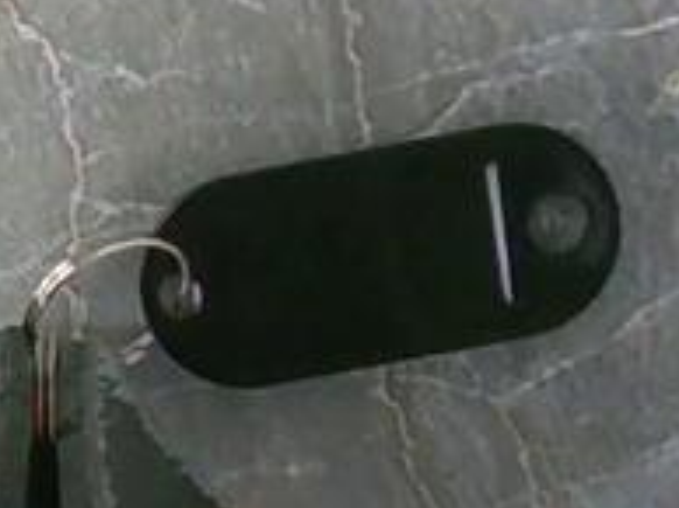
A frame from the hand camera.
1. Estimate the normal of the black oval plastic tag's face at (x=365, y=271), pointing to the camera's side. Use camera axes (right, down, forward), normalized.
[0.13, 0.25, -0.96]
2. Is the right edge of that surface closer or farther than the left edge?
Farther.
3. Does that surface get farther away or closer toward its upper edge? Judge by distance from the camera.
Closer.
